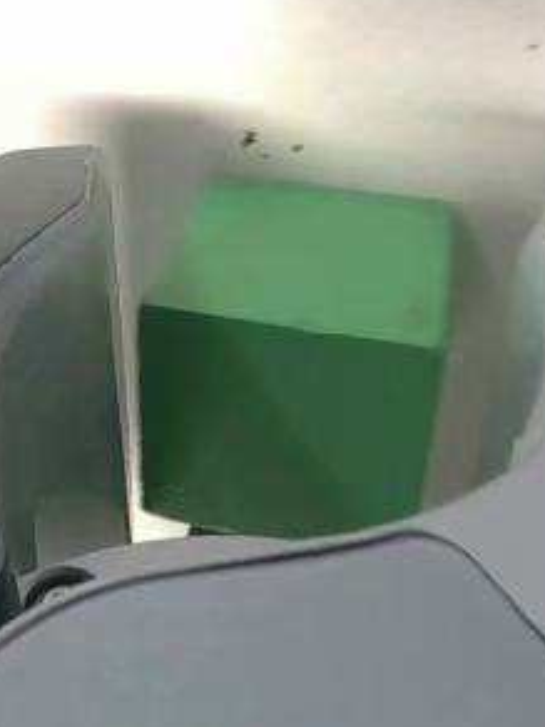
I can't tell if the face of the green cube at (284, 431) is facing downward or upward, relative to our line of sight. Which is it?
Downward.
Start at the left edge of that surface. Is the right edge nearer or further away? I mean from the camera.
Nearer.
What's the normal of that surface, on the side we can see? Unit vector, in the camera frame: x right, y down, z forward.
(-0.13, 0.47, -0.88)
